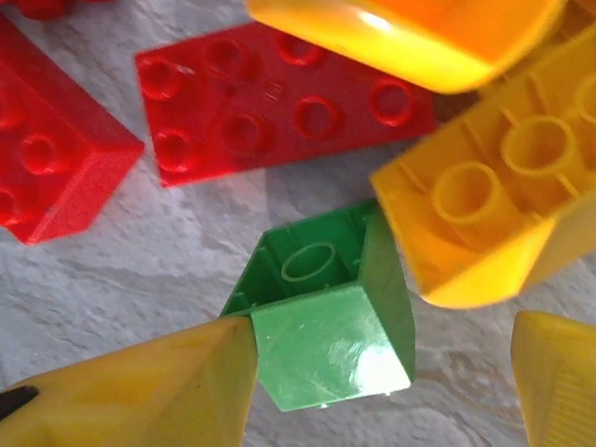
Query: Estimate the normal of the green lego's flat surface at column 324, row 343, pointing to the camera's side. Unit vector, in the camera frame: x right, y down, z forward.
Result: [-0.24, 0.49, -0.84]
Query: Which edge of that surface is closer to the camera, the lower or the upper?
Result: The upper edge.
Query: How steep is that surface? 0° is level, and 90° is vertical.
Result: 19 deg.
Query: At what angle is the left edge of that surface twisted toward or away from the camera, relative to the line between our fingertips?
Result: 5 deg away from the camera.
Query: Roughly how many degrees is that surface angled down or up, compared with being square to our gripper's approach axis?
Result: 3 deg up.
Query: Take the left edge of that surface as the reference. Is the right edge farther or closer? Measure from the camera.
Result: Closer.
